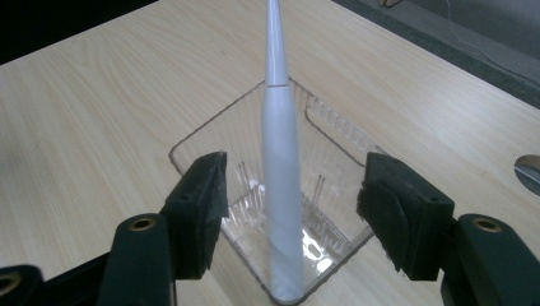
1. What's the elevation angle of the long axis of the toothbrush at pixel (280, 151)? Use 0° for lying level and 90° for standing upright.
39 degrees.
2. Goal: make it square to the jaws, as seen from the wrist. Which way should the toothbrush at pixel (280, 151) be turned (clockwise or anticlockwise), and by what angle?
Turn it clockwise by 3 degrees.
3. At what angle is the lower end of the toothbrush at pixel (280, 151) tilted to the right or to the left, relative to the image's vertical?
Right by 3 degrees.
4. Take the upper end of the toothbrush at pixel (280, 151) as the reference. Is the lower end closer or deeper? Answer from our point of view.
Deeper.
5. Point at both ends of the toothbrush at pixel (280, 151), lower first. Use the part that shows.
(287, 301) and (273, 0)
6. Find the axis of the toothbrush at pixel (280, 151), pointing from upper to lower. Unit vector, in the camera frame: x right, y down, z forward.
[0.05, 0.99, 0.11]
